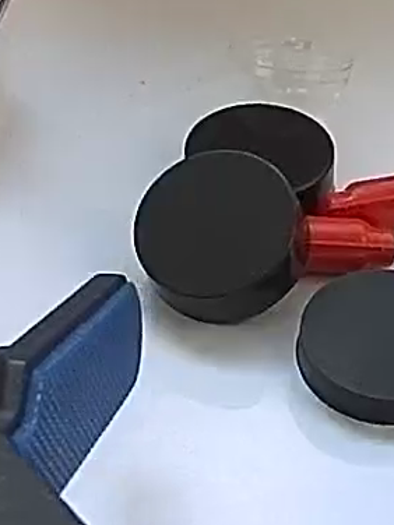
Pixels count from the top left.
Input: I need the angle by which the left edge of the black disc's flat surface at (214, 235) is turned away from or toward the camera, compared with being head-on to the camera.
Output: 15° away from the camera.
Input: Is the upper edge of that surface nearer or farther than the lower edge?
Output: Farther.
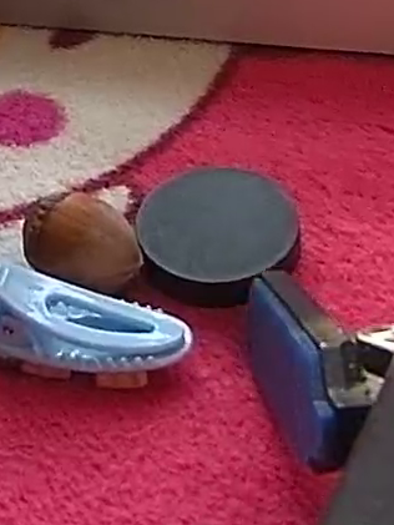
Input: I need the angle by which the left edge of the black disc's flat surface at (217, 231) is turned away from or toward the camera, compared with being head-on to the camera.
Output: 5° away from the camera.
